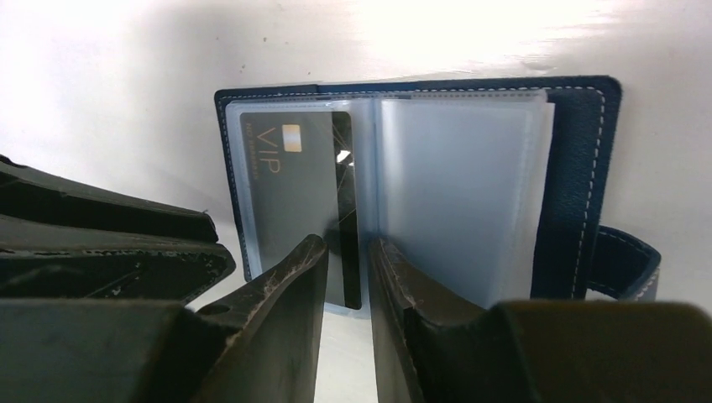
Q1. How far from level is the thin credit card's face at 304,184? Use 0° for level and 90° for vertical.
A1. 1 deg

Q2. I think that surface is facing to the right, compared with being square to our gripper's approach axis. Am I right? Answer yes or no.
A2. no

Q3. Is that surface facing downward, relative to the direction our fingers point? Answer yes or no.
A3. no

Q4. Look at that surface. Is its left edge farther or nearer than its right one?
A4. farther

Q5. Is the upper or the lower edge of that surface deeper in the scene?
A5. lower

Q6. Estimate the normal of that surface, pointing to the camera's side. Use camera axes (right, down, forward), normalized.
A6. [-0.47, 0.28, -0.84]

